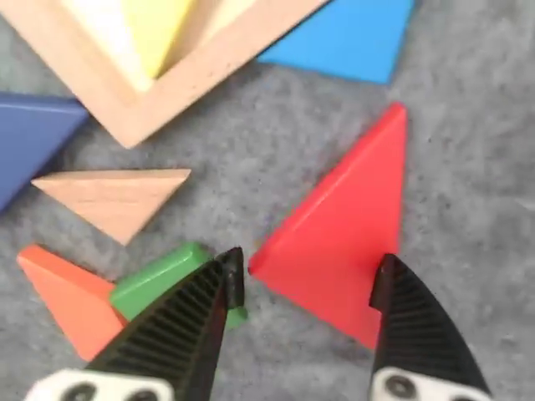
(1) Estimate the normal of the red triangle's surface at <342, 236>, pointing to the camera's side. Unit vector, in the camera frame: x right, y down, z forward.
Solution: x=0.08, y=0.47, z=-0.88
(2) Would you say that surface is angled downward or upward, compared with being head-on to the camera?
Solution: Down.
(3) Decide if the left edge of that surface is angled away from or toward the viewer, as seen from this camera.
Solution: Toward.
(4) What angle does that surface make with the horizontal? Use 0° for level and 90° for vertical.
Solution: 9°.
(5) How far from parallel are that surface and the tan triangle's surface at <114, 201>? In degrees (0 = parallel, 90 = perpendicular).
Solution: 9°.
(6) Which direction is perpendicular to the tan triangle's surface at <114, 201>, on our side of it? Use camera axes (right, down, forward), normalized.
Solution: x=-0.09, y=0.46, z=-0.88
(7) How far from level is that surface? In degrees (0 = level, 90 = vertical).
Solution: 1°.
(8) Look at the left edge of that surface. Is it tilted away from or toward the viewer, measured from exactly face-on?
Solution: Away.
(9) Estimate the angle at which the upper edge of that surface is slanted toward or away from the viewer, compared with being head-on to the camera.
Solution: Toward by 30°.
